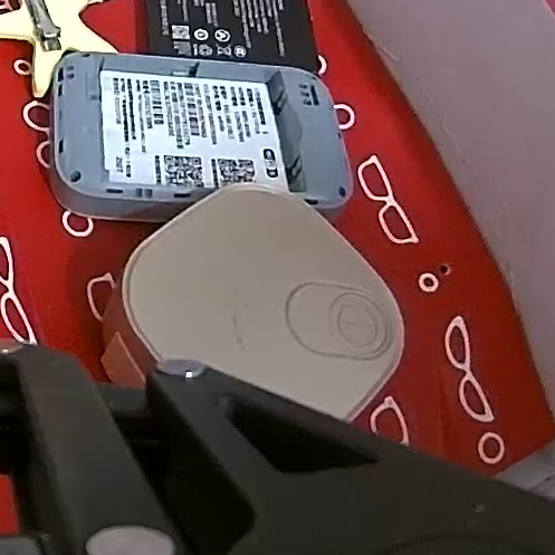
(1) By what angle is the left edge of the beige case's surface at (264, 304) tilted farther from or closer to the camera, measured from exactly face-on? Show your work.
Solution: Normal (right, down, forward): x=0.34, y=-0.54, z=-0.77
Result: Closer by 23 degrees.
